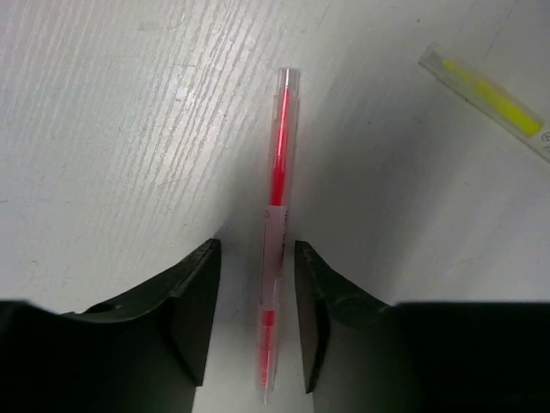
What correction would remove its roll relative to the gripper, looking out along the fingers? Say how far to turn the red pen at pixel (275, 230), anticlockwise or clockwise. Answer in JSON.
{"turn": "anticlockwise", "degrees": 5}

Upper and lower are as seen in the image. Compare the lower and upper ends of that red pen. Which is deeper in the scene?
Lower

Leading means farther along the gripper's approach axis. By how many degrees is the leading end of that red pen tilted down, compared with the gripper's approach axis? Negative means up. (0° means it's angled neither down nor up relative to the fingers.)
-54

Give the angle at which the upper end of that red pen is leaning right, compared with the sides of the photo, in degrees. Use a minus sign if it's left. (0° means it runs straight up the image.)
4

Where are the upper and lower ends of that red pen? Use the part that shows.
(287, 68) and (263, 402)

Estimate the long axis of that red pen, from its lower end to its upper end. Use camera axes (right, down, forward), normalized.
[0.07, -0.97, -0.25]

